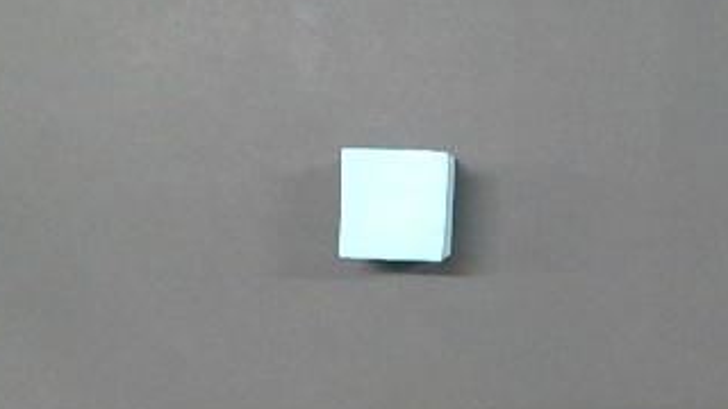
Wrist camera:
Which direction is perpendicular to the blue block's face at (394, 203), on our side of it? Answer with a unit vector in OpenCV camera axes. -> (-0.17, -0.02, -0.99)
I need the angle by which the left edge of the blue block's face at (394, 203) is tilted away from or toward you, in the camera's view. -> away from me by 8 degrees
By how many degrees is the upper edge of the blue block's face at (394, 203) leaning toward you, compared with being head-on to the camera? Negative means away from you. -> -1
